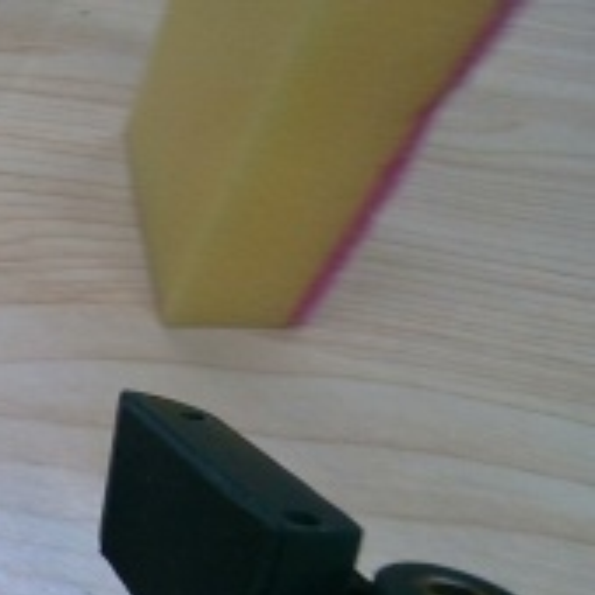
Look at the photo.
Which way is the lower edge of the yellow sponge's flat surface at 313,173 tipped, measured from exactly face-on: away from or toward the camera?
Away.
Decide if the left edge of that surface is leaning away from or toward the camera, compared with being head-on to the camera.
Toward.
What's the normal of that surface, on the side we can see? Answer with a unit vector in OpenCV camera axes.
x=0.20, y=0.75, z=-0.63
